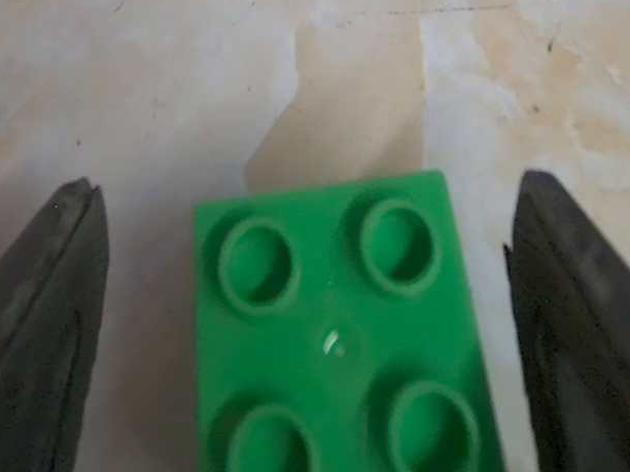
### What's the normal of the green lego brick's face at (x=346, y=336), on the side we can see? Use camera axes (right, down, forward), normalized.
[0.05, -0.13, -0.99]

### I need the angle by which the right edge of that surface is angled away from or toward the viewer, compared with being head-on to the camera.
Away by 5 degrees.

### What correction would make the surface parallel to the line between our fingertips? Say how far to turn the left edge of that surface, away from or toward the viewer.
Turn it away from the viewer by 2 degrees.

